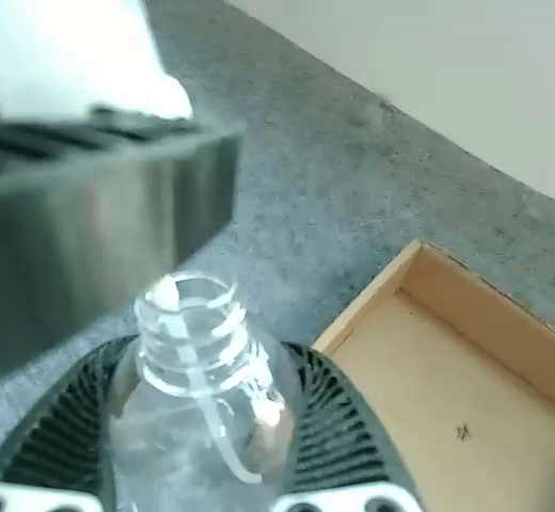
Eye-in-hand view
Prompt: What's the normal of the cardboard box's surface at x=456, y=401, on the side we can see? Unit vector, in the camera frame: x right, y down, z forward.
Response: [0.23, -0.59, -0.77]

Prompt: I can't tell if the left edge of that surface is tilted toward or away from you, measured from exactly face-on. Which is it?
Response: Toward

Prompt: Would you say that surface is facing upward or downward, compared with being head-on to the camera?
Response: Up

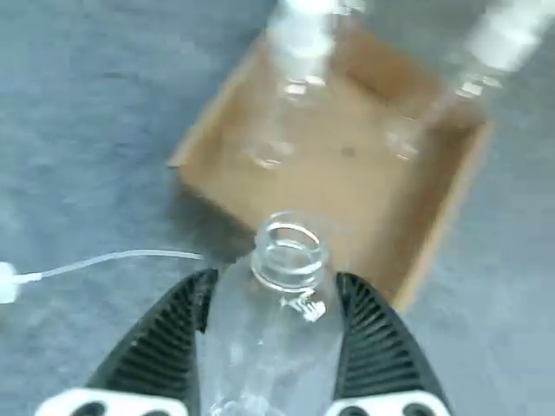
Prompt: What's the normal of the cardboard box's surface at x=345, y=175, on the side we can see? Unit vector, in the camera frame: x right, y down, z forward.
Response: [0.16, -0.24, -0.96]

